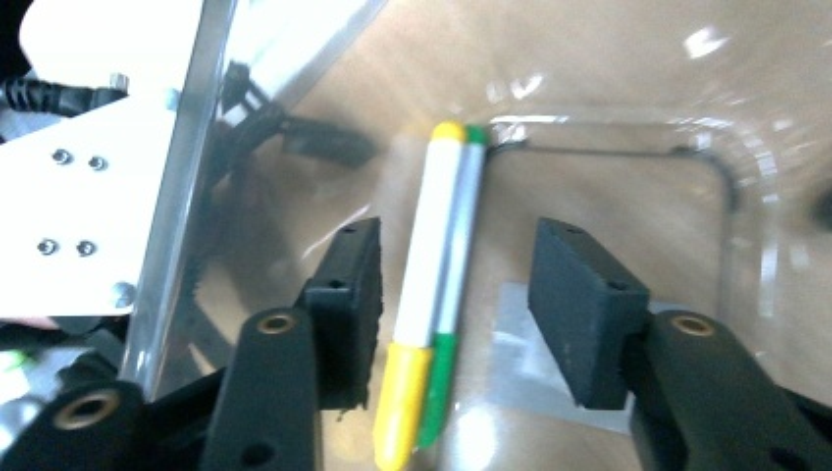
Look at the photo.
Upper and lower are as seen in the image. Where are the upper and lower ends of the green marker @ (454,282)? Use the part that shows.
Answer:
(475,126) and (431,448)
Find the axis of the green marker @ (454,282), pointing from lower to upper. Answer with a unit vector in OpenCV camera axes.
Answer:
x=0.14, y=-0.99, z=0.06
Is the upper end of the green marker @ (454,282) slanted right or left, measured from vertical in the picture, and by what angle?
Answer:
8 degrees right
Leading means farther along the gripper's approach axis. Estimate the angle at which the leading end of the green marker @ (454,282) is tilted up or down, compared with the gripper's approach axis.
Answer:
69 degrees up
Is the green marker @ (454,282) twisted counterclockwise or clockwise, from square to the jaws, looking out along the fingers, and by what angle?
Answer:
8 degrees clockwise
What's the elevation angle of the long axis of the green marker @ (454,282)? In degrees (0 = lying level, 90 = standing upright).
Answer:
2 degrees
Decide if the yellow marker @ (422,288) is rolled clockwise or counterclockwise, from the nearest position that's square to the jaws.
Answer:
clockwise
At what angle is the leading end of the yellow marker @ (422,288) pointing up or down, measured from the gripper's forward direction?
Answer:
64 degrees up
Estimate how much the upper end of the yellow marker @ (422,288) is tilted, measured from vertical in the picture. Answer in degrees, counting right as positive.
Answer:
10
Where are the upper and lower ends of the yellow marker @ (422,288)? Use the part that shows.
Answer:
(451,121) and (390,470)
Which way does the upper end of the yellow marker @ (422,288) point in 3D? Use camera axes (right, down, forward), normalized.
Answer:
x=0.18, y=-0.98, z=0.13
